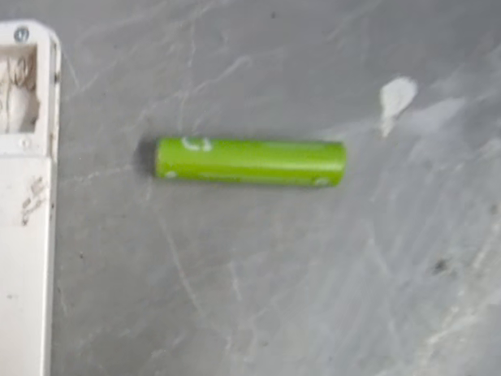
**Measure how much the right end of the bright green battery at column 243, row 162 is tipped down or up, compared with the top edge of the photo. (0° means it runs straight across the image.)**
down by 3°

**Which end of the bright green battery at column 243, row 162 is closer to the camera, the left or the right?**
left

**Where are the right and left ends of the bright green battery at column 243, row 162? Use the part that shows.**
column 344, row 168 and column 155, row 156

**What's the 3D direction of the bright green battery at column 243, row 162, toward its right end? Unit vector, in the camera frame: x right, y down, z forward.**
x=0.97, y=0.10, z=0.23

